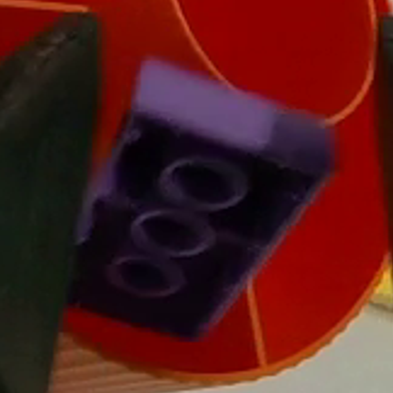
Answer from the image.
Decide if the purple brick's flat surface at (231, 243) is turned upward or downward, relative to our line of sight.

down

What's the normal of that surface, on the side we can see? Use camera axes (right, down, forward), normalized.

x=-0.14, y=0.78, z=-0.61

